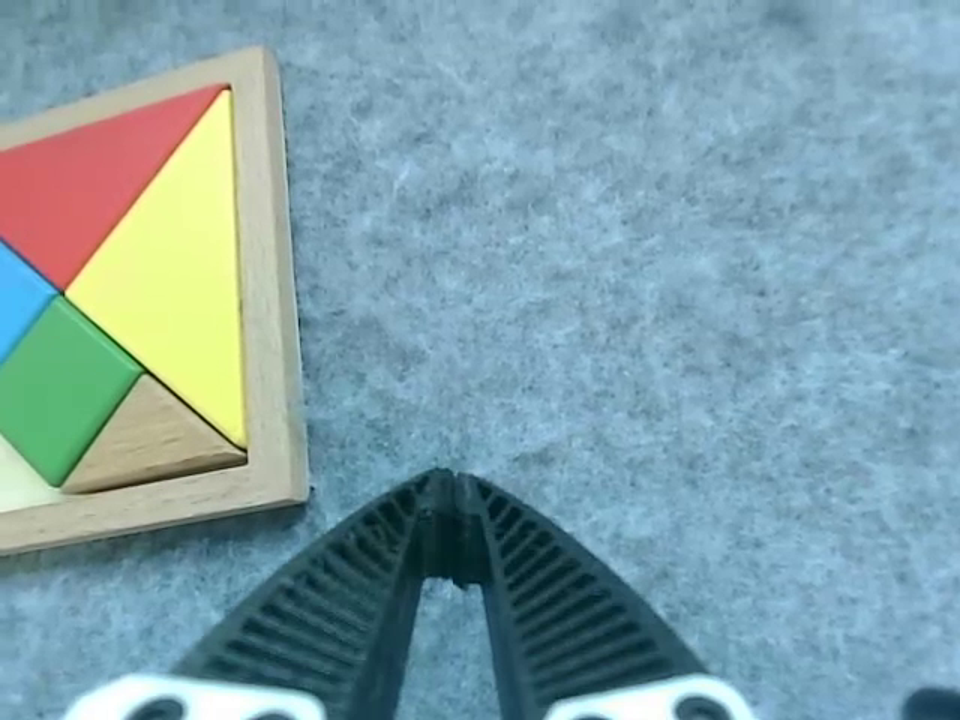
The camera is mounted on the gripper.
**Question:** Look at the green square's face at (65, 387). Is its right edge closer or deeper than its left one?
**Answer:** closer

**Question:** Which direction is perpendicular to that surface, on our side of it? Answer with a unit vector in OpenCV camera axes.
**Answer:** x=-0.24, y=-0.23, z=-0.94

